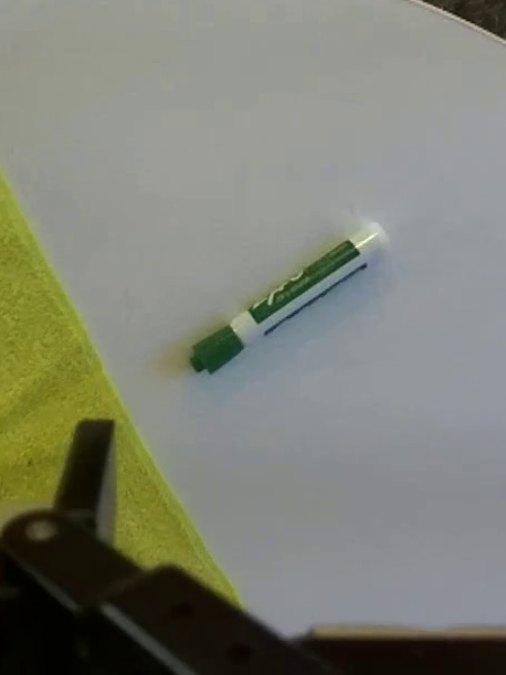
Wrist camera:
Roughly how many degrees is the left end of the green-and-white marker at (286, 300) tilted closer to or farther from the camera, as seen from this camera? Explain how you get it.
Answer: Ends: left (192, 367); right (383, 231)
Axis, right to left (right, down, forward): (-0.81, 0.58, -0.01)
Result: 4° closer
